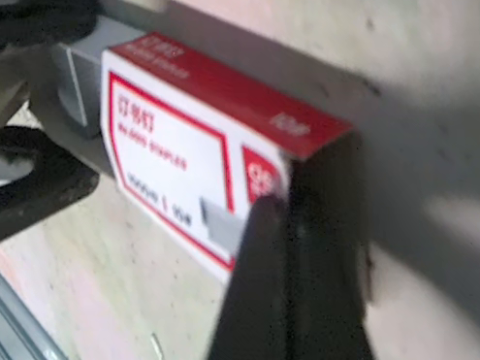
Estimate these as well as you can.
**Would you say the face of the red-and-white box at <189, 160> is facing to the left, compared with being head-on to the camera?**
Yep

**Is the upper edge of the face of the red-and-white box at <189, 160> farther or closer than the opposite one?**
Closer

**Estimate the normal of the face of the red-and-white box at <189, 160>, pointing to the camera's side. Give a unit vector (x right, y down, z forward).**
x=-0.74, y=0.31, z=-0.59

